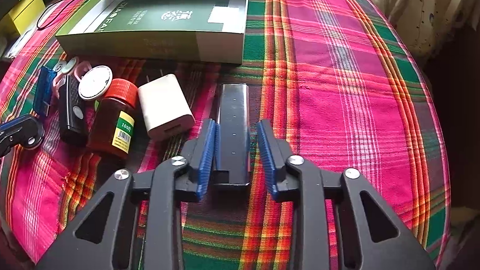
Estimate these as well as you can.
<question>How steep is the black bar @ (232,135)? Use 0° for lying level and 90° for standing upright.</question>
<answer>0 degrees</answer>
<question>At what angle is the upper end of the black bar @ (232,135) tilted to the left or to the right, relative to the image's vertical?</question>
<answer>1 degree right</answer>
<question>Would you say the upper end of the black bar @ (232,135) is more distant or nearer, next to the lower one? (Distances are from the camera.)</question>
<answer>more distant</answer>
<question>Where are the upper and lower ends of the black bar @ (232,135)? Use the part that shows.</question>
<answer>(233,83) and (231,186)</answer>
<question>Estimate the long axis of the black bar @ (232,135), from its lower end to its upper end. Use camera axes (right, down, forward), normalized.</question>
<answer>(0.00, -0.93, 0.37)</answer>
